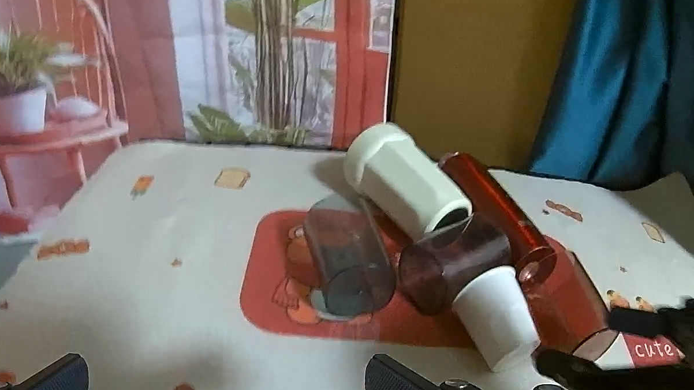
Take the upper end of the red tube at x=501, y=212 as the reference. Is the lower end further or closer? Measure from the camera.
closer
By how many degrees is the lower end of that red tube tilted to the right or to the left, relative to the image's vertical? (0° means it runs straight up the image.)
39° right
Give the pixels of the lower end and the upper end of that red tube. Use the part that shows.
x=549, y=276 and x=449, y=151
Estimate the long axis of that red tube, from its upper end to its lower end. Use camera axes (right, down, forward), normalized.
(0.26, 0.54, -0.80)
